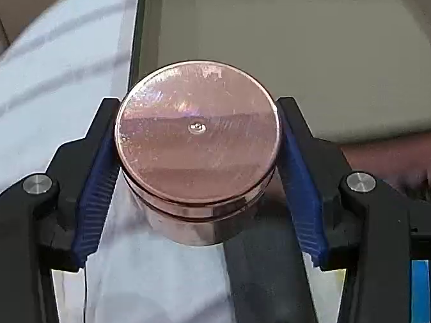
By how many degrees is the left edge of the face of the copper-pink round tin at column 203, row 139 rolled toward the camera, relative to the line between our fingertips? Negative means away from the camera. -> -3
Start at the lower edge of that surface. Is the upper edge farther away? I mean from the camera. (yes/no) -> yes
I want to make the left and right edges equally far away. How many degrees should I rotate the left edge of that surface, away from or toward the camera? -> turn it toward the camera by 1°
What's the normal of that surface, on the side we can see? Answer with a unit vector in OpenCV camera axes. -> (0.01, -0.29, -0.96)
